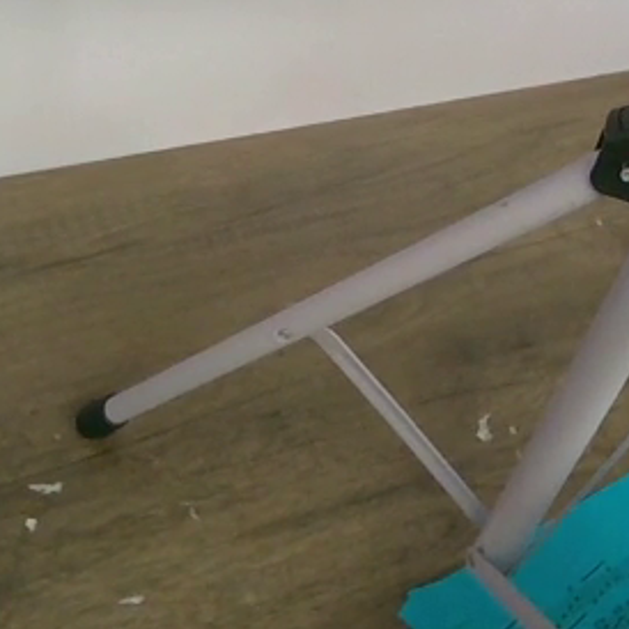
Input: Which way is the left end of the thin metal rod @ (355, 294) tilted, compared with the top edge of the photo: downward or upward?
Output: Downward.
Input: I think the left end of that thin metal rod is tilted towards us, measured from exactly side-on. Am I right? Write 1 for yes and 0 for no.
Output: 0
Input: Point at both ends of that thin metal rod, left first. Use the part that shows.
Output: (105, 414) and (603, 173)
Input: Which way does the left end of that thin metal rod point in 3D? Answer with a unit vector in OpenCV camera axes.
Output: (-0.66, 0.32, 0.68)
